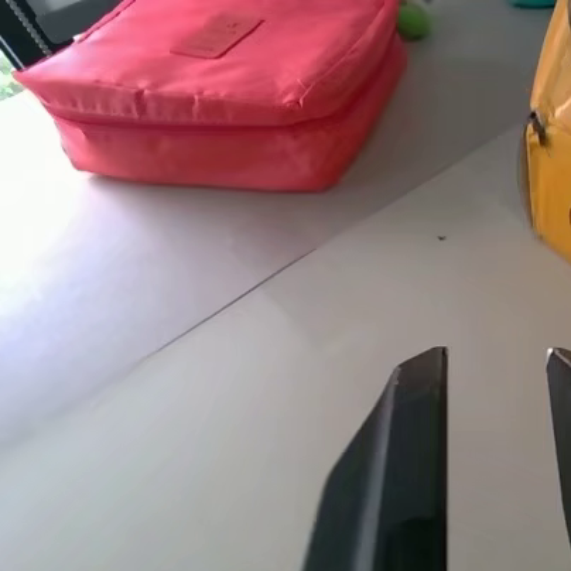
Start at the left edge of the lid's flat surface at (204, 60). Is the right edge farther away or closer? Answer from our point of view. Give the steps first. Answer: Normal (right, down, forward): [-0.25, -0.68, -0.68]
Result: closer
